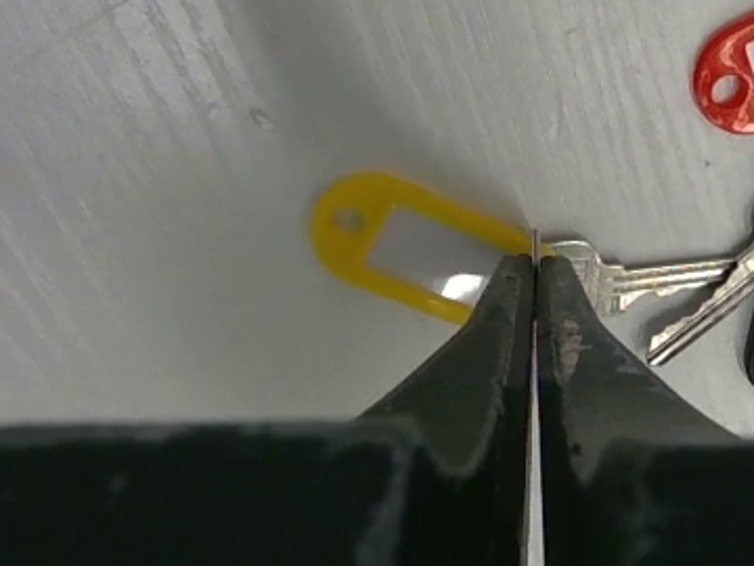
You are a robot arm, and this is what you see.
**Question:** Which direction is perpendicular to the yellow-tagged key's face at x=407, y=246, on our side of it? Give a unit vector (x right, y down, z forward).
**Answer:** (0.06, 0.48, -0.87)

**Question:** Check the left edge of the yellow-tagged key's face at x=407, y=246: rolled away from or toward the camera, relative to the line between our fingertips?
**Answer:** toward

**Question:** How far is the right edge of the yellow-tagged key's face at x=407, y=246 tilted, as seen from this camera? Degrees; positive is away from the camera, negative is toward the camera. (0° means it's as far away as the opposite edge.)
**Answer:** 6

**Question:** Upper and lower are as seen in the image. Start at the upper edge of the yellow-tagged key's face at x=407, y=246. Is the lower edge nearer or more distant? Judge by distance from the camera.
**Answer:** more distant

